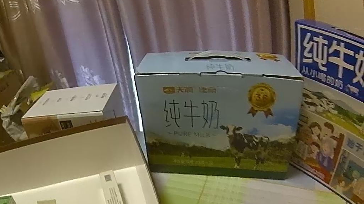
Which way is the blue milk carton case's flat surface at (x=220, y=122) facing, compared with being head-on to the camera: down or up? Down
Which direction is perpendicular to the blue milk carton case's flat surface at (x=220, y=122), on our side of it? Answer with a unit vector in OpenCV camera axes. (-0.07, 0.44, -0.89)
